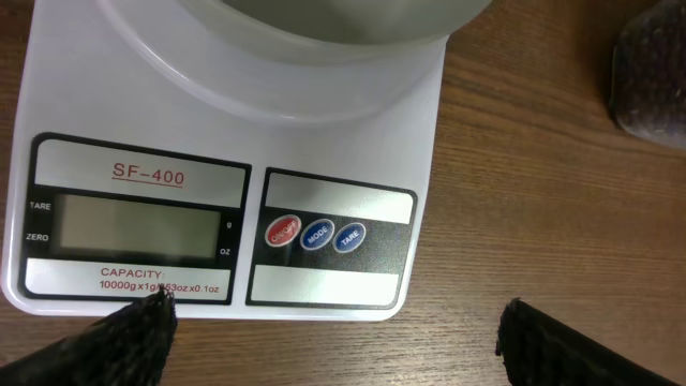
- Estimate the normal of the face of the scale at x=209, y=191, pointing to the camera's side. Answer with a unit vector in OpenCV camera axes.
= x=0.32, y=0.11, z=-0.94
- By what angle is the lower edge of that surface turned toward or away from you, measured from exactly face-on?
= 6° away
